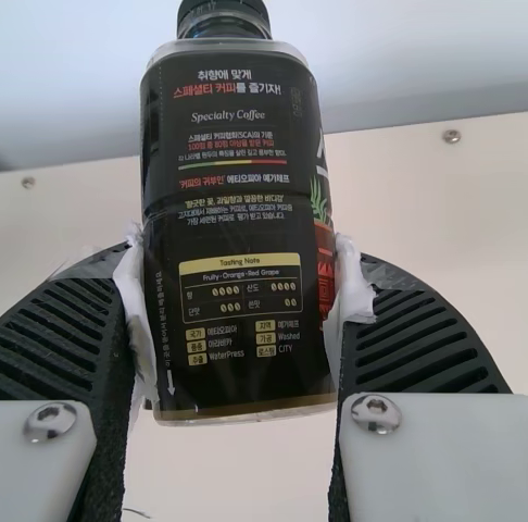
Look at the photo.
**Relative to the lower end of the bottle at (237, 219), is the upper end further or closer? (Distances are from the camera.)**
further

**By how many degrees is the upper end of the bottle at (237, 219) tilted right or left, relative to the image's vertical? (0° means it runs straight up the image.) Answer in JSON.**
{"direction": "left", "degrees": 2}

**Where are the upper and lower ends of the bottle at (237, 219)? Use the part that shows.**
(231, 0) and (243, 419)

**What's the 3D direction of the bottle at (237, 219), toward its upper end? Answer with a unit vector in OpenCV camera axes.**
[-0.04, -0.98, 0.17]

